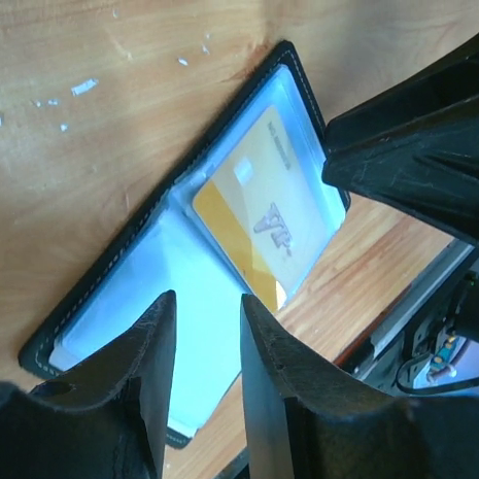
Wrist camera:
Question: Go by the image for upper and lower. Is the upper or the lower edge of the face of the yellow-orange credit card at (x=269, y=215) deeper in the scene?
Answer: lower

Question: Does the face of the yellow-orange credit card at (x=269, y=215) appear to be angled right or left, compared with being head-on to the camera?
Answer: right

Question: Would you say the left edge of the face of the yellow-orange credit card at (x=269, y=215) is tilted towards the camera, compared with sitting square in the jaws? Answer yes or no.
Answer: yes

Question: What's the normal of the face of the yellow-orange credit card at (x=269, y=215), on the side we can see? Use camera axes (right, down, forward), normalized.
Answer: (0.72, 0.27, -0.64)

